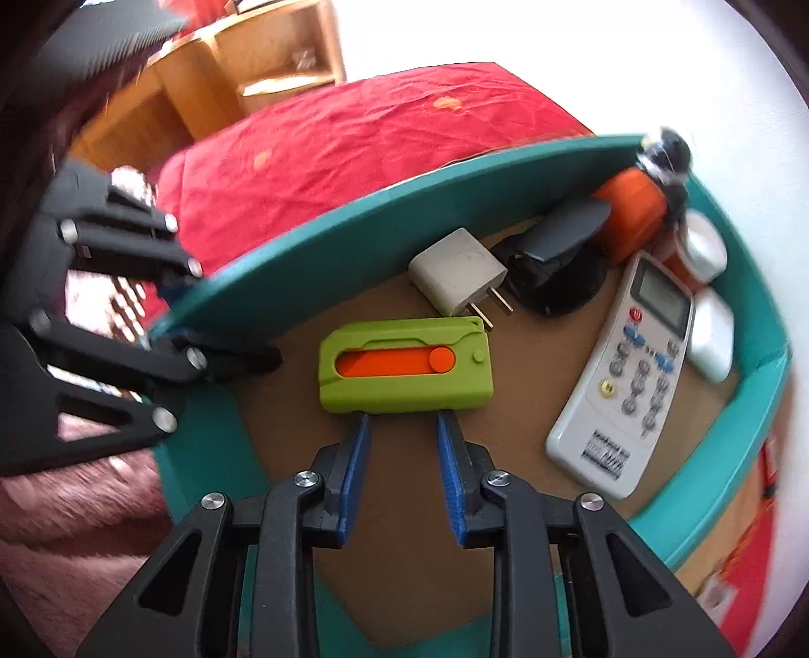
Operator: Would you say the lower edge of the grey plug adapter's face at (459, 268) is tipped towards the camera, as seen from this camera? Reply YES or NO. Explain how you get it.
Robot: Normal (right, down, forward): [-0.08, -0.34, -0.94]
Result: YES
